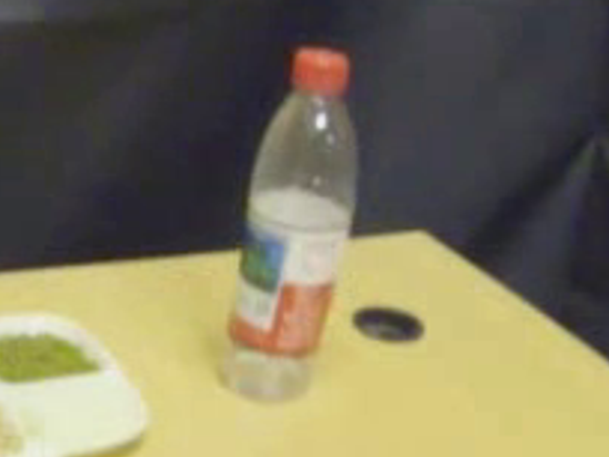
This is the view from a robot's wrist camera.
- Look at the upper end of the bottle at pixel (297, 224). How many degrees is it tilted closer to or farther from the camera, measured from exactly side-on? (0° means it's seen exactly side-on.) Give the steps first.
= Ends: upper (318, 46); lower (259, 399)
Axis, lower to upper (right, down, forward): [0.16, -0.96, -0.25]
Result: 15 degrees closer to the camera
